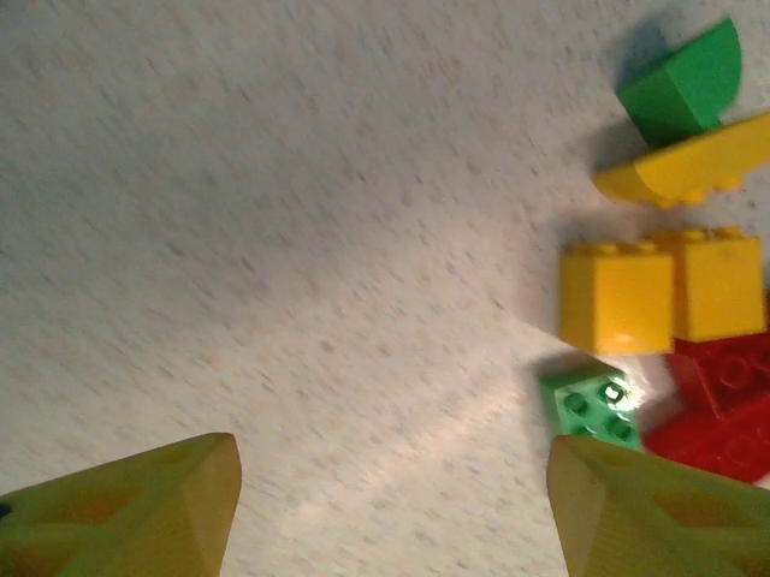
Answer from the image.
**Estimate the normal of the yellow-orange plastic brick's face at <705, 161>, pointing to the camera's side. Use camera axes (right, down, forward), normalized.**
x=0.10, y=0.14, z=-0.99

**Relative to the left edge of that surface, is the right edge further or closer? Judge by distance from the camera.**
further

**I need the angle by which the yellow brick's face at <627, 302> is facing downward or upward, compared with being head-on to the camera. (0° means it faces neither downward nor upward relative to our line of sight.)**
7° downward

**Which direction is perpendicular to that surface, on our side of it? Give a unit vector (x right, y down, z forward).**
x=0.05, y=0.08, z=-1.00

